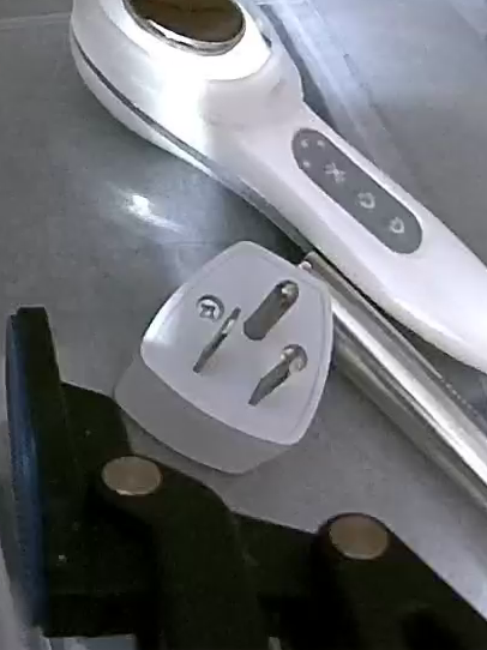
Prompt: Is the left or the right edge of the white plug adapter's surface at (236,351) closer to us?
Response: The left edge

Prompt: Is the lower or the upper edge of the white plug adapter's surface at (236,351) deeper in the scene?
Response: The upper edge

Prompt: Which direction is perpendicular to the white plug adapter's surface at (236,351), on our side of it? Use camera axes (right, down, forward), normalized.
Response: (0.32, -0.39, -0.87)

